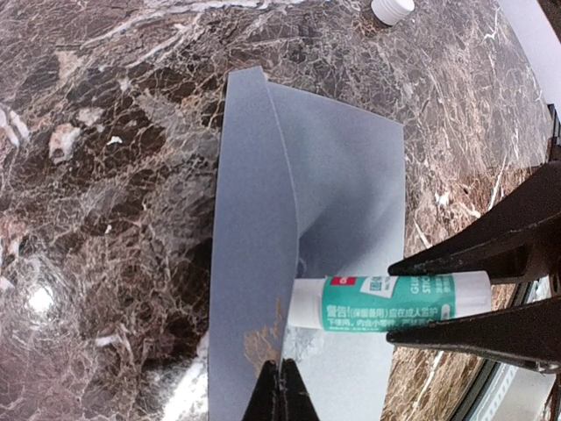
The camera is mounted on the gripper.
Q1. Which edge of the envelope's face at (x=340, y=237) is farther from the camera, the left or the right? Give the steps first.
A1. Normal (right, down, forward): [0.43, -0.05, -0.90]
Result: Right

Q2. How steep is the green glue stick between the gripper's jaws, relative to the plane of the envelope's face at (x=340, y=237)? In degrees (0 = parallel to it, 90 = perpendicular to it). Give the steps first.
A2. Ends: left (x=288, y=308); right (x=490, y=291)
Axis, right to left (right, down, forward): [-0.90, 0.15, 0.41]
Other normal: [0.43, -0.05, -0.90]
Result: 50 degrees

